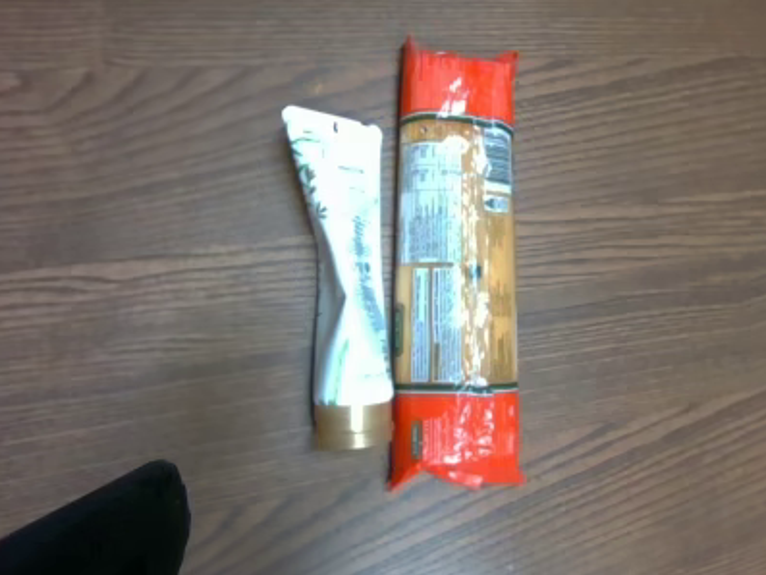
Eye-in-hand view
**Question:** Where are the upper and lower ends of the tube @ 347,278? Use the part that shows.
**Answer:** 335,106 and 360,448

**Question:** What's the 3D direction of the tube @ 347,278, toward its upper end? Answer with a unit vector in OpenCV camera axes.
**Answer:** (-0.08, -0.99, 0.12)

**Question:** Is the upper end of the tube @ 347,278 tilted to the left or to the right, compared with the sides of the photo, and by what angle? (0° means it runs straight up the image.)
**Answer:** To the left by 4 degrees.

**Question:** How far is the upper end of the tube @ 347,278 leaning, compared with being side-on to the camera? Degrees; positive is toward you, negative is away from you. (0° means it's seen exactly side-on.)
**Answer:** -8

